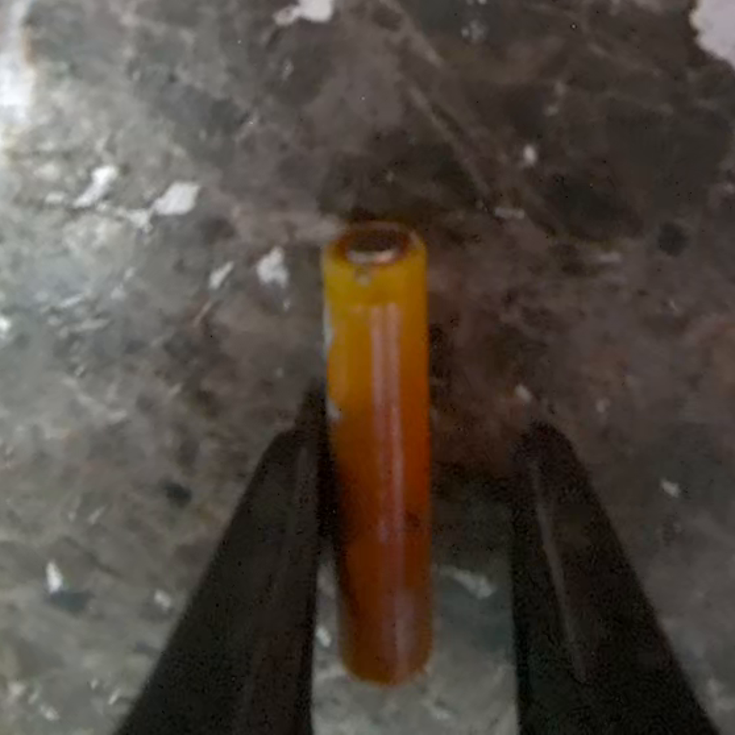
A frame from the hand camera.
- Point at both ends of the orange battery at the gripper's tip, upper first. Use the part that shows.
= (376,222) and (389,687)
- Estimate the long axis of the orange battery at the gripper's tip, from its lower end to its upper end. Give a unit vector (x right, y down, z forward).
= x=-0.04, y=-0.86, z=-0.51
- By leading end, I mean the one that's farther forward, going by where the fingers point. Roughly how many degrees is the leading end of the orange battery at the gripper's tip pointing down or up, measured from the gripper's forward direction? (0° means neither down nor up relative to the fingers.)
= 72° up
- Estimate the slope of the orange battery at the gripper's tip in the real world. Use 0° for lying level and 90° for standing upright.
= 1°
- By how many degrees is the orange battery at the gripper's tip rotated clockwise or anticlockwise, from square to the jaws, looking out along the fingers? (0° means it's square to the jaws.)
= 1° anticlockwise
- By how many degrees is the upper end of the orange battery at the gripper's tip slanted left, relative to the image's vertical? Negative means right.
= 2
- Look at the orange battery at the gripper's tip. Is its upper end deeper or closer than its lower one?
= Closer
